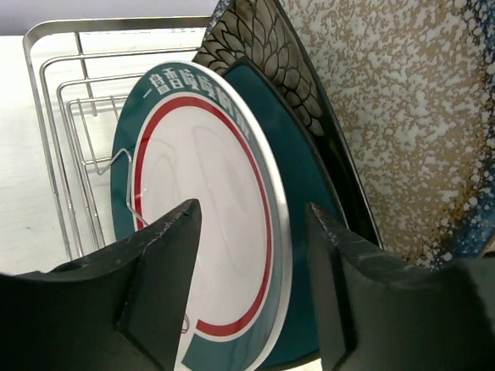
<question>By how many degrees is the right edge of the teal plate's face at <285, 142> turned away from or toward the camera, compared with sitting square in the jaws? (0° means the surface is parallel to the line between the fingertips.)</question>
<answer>toward by 44°</answer>
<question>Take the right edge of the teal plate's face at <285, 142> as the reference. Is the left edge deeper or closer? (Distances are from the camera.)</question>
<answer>deeper</answer>
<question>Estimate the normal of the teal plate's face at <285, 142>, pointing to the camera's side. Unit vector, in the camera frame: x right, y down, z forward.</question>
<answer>[-0.73, 0.10, -0.68]</answer>
